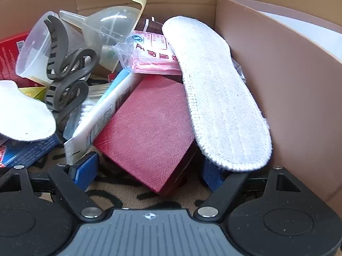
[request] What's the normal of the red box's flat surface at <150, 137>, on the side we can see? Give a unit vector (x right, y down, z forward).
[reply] [-0.16, -0.46, -0.87]
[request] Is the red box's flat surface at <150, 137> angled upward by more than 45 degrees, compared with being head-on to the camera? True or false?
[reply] false
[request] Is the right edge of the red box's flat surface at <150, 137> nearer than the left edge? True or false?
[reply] true
